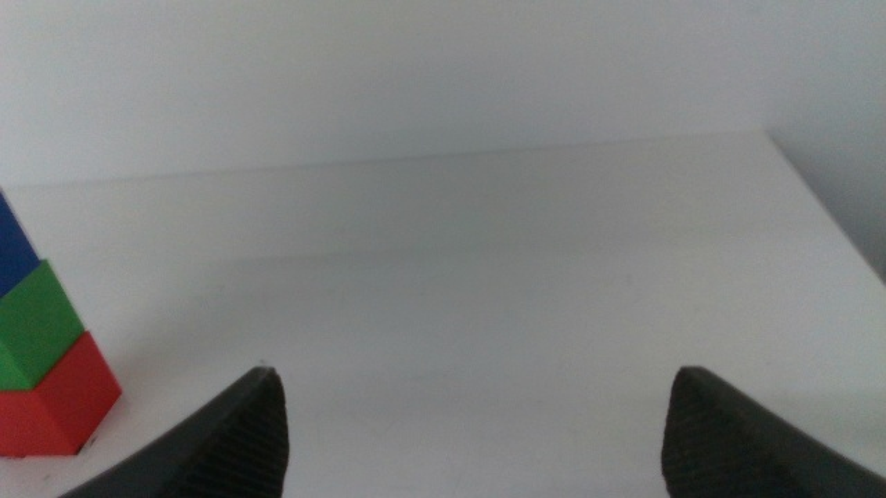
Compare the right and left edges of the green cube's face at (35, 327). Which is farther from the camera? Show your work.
Normal (right, down, forward): (0.98, -0.02, -0.18)
Result: Right
